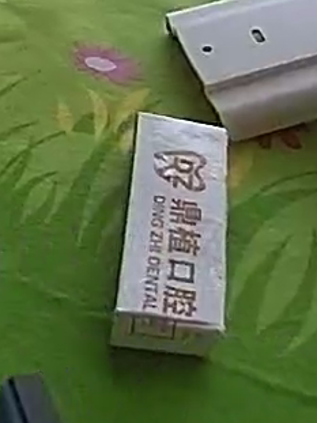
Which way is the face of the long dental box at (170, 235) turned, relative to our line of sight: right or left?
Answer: right
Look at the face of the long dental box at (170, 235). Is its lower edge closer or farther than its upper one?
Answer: closer
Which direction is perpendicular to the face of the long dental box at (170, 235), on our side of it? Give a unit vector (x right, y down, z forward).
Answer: (0.18, -0.64, -0.75)
